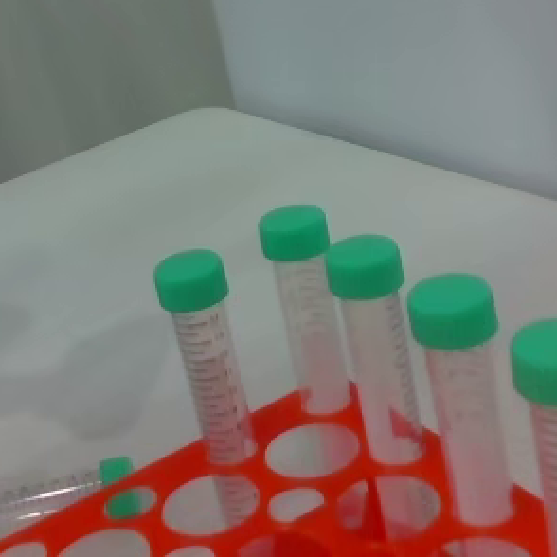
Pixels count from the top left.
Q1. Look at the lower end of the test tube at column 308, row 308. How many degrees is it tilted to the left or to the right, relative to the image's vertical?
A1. Right by 11 deg.

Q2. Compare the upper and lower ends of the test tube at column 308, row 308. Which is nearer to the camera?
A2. Upper.

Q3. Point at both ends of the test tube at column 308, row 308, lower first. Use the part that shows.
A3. column 328, row 414 and column 288, row 206

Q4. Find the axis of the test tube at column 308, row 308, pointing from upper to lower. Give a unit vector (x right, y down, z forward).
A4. (0.17, 0.89, 0.41)

